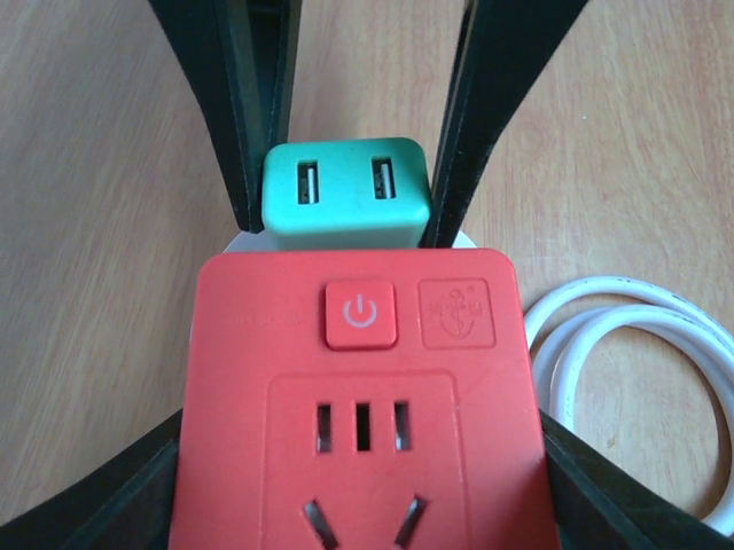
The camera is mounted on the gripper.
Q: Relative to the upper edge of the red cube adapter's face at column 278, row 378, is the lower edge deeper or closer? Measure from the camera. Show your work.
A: Normal (right, down, forward): (0.04, -0.36, -0.93)
Result: closer
